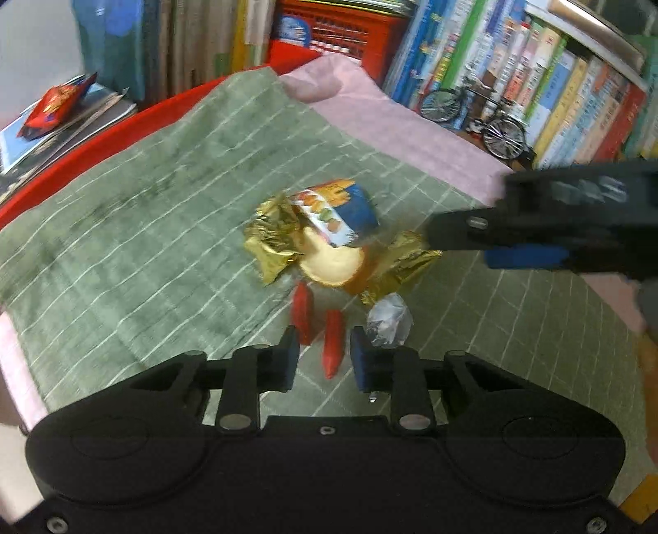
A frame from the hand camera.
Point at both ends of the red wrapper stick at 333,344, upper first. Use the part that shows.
337,309 and 329,378
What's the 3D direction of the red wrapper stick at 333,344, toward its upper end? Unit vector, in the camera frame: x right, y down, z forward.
x=0.11, y=-0.80, z=0.59
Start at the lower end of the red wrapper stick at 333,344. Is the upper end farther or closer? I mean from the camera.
Farther.
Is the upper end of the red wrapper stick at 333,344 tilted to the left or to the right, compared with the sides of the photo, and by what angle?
To the right by 7°.
